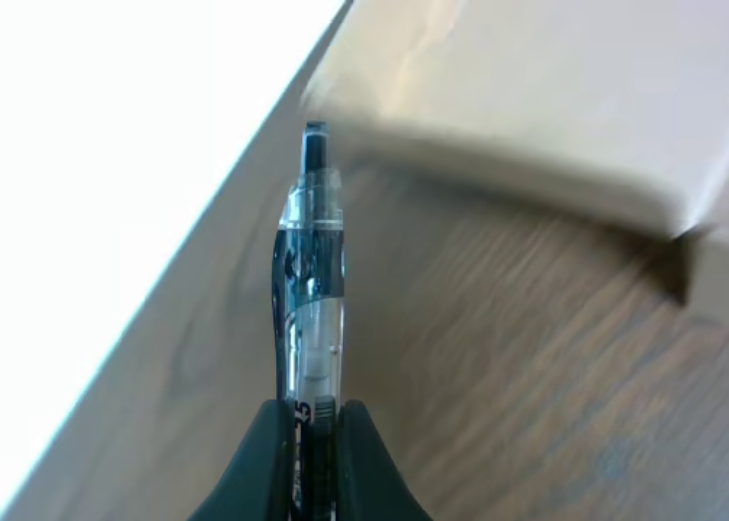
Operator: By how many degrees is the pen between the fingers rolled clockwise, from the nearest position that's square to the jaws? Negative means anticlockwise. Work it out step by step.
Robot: Ends: upper [312, 122]; lower [311, 518]
Axis, lower to upper (right, down, forward): [-0.02, -0.98, 0.19]
Fingers: [-0.10, -0.44, 0.89]
Result: 0
